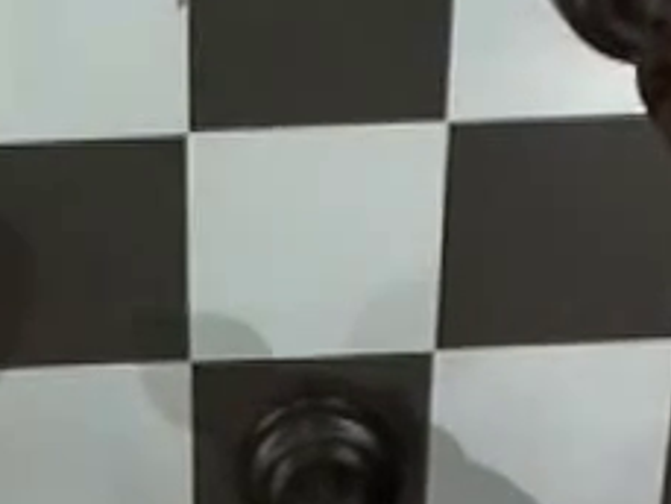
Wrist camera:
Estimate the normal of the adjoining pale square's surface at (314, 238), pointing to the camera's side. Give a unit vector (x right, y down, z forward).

x=0.10, y=0.40, z=-0.91

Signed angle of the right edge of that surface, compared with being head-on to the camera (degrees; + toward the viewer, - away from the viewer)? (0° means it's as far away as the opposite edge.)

-6

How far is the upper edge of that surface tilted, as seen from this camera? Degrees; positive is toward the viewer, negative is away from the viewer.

24

